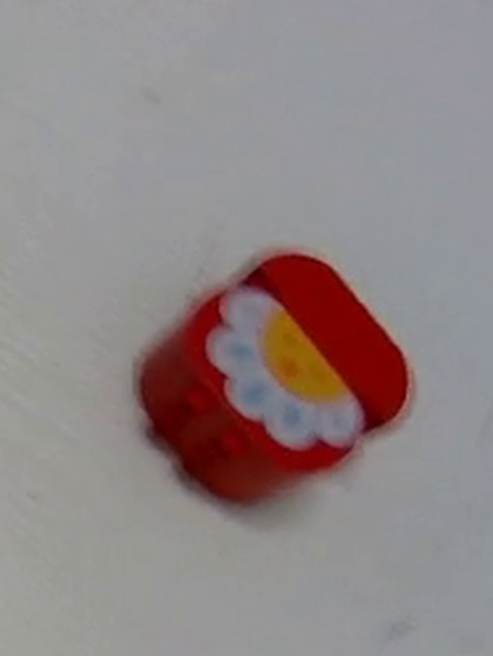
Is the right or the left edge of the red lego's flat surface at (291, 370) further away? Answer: The right edge.
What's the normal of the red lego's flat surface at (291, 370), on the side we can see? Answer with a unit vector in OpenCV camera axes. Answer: x=0.47, y=-0.40, z=-0.79
